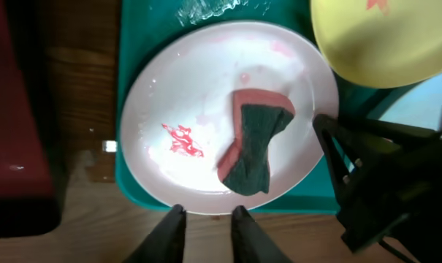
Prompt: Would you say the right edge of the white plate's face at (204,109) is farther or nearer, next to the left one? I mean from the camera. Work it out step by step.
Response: Normal (right, down, forward): [0.21, 0.51, -0.84]
Result: farther

